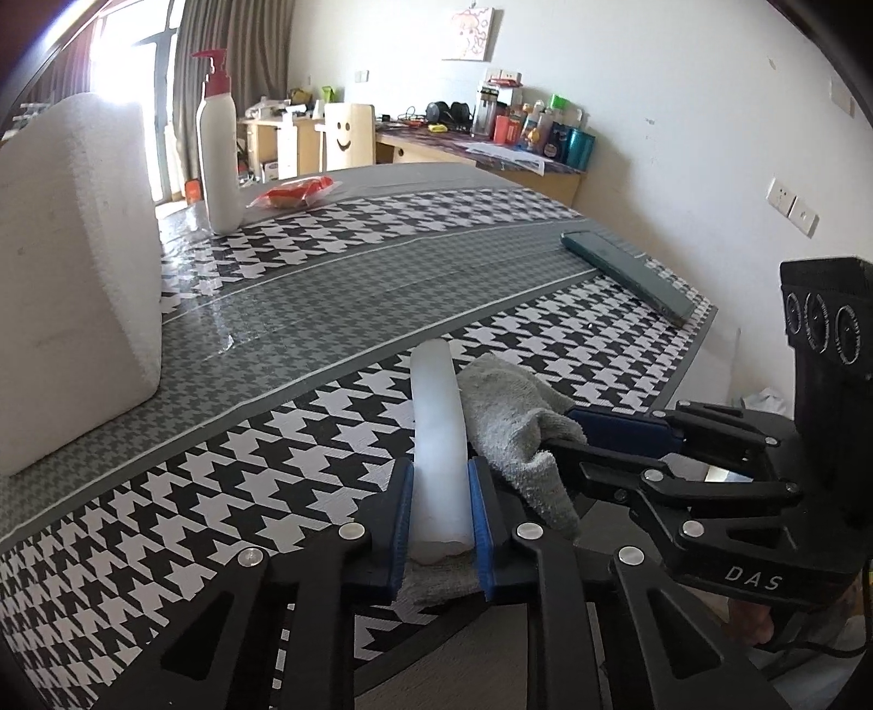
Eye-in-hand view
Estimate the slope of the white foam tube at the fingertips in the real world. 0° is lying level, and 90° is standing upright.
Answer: 8°
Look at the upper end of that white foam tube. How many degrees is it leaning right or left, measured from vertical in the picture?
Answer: Left by 5°
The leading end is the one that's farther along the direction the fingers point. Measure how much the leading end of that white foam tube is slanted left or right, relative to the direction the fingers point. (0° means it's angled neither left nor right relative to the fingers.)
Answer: Left by 4°
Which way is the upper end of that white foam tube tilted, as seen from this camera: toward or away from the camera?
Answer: Away from the camera
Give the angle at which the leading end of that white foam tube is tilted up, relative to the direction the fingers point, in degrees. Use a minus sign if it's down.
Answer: 26
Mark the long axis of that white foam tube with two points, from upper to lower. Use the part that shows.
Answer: (430, 339) and (447, 562)
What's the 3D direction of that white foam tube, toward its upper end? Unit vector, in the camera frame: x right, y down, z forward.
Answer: [-0.06, -0.60, 0.80]
